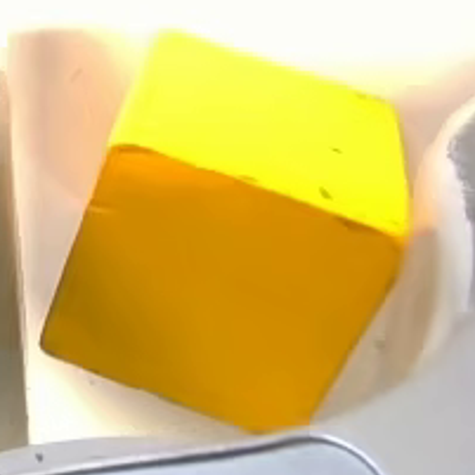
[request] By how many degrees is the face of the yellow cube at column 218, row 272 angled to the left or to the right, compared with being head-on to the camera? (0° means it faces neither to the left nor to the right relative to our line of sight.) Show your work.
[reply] Normal (right, down, forward): (-0.08, 0.50, -0.87)
Result: 7° left
